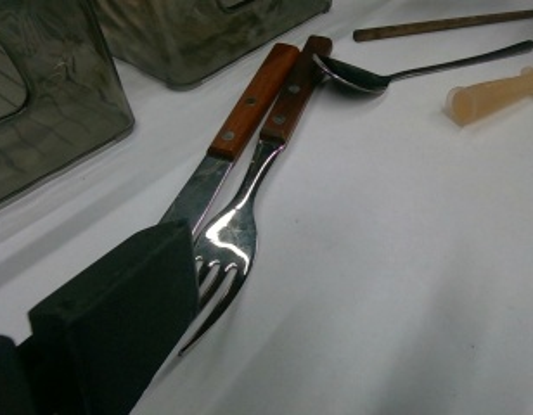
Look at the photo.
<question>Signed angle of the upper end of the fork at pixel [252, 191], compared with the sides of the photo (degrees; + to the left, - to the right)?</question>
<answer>-23</answer>
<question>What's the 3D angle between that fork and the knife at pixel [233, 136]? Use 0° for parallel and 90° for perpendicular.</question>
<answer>4 deg</answer>
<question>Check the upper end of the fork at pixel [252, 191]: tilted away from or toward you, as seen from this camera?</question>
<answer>away from me</answer>
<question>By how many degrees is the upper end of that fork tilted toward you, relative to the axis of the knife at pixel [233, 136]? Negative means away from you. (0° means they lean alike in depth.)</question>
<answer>-1</answer>
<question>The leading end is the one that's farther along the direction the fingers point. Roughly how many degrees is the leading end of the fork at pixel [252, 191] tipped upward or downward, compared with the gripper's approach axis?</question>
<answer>37 deg upward</answer>
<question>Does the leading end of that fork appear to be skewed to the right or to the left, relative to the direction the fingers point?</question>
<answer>to the right</answer>
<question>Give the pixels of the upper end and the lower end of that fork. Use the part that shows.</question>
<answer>[318, 34] and [184, 356]</answer>
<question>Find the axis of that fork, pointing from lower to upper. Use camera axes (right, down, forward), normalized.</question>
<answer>[0.30, -0.80, 0.52]</answer>
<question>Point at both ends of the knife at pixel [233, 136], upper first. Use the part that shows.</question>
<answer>[291, 43] and [176, 229]</answer>
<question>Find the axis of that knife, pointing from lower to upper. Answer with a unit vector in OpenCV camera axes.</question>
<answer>[0.36, -0.79, 0.50]</answer>
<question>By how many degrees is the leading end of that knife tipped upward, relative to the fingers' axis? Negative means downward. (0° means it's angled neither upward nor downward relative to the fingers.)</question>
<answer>37</answer>
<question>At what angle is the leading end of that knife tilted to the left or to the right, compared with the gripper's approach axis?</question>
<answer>18 deg to the right</answer>
